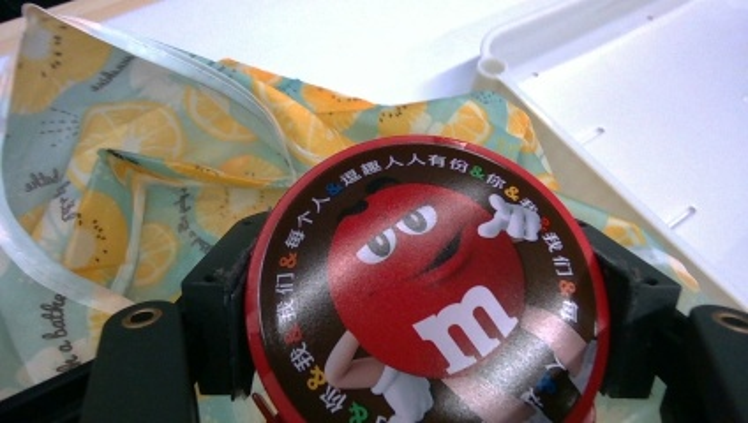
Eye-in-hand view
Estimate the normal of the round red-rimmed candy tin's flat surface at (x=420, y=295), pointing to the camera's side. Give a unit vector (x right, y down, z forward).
(0.03, -0.37, -0.93)

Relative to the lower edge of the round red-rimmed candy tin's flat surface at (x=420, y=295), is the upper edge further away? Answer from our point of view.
Yes.

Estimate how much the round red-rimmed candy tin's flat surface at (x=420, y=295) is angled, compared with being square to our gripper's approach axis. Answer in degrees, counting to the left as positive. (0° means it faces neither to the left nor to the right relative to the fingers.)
-2

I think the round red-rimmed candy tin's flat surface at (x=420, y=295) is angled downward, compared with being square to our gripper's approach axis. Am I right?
No.

